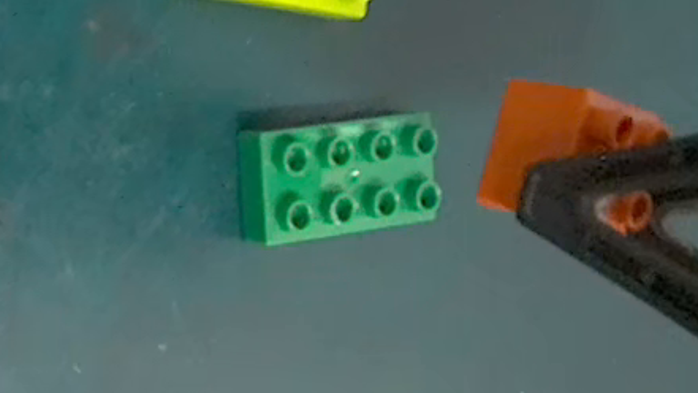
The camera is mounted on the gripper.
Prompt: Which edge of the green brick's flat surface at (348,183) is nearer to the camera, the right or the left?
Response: left

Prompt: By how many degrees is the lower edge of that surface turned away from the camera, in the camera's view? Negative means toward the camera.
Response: 2

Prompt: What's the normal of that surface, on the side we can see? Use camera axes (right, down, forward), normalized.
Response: (0.70, 0.04, -0.71)

